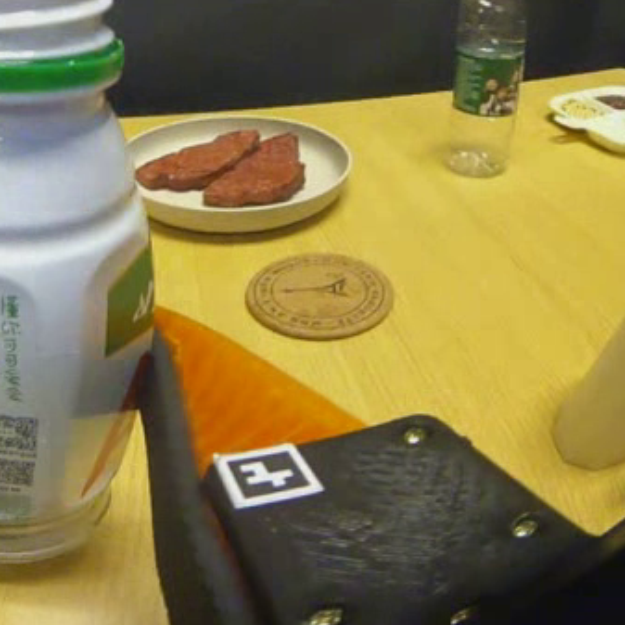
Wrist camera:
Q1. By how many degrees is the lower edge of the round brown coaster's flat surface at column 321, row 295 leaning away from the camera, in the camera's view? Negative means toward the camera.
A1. -50

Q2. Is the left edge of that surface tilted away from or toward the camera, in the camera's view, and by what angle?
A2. 8 degrees toward.

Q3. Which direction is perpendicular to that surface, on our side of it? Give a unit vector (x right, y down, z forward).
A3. [0.08, -0.74, -0.67]

